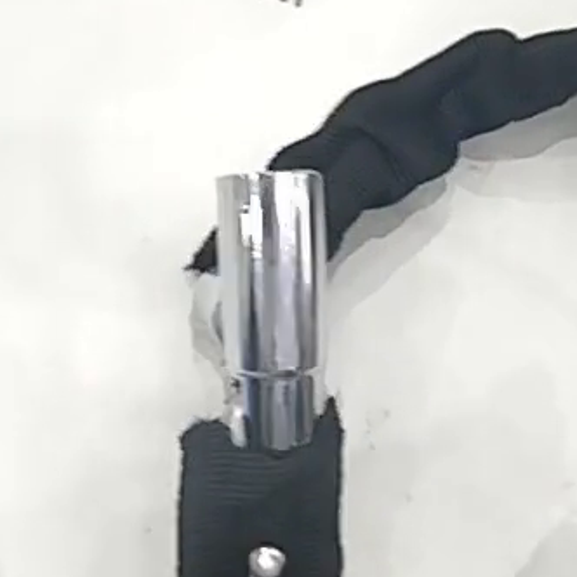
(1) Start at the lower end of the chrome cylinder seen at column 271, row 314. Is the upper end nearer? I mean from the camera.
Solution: Yes
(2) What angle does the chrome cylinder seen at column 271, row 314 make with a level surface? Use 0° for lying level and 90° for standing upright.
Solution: 36°
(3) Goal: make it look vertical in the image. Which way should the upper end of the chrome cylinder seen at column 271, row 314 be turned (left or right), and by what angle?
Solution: Turn it right by 3°
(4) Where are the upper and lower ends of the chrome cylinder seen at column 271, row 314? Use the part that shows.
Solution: column 263, row 173 and column 278, row 451
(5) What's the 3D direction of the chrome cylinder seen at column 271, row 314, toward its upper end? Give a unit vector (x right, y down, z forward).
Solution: (-0.05, -0.99, -0.16)
